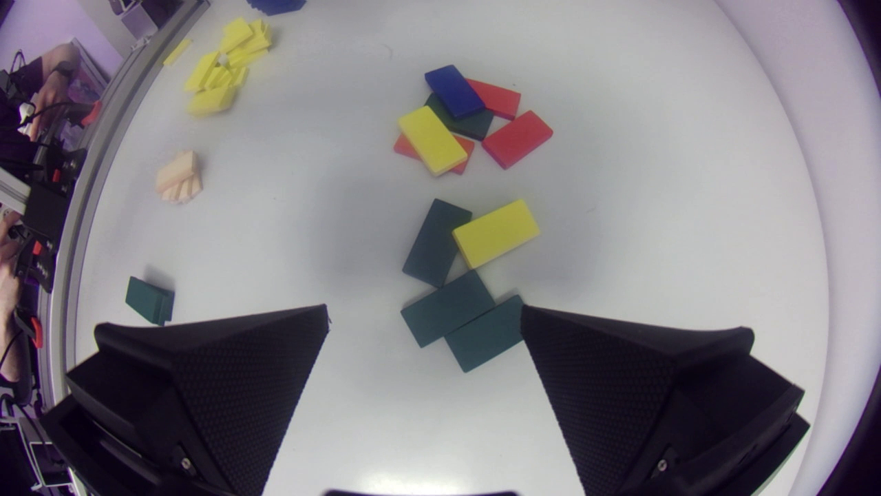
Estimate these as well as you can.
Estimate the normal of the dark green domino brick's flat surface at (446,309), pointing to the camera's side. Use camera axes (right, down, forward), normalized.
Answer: (0.01, -0.21, -0.98)
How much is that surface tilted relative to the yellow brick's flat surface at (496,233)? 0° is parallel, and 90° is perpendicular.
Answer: 6°
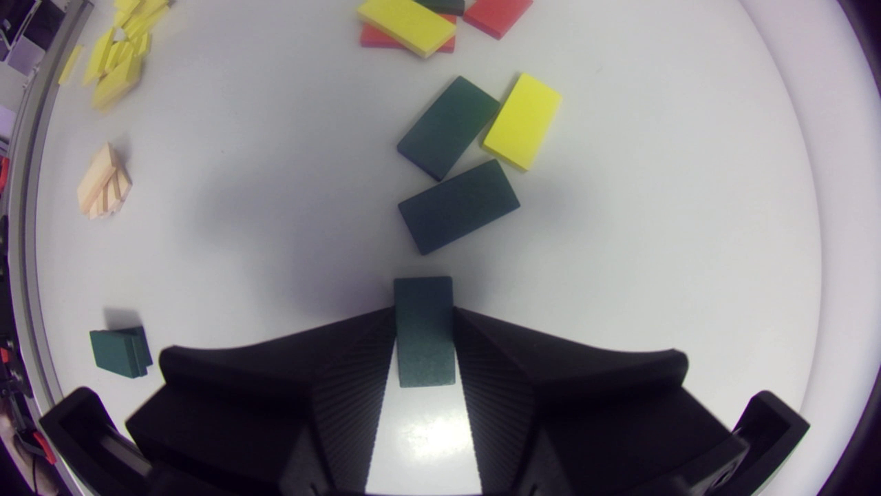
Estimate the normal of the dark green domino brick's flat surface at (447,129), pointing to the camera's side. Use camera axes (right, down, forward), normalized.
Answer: (0.07, -0.03, -1.00)
